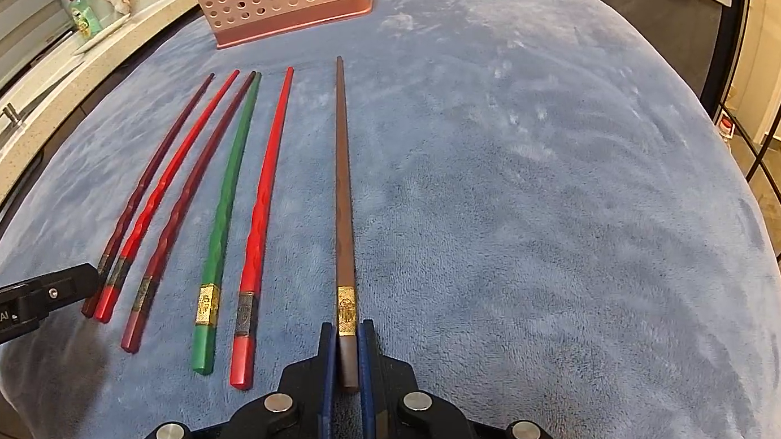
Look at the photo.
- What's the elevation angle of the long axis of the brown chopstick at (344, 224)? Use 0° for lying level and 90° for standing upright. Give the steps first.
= Ends: lower (349, 391); upper (339, 57)
Axis, upper to lower (right, down, forward): [0.10, 0.77, -0.63]
Up: [-0.12, -0.61, -0.78]
Result: 1 degree
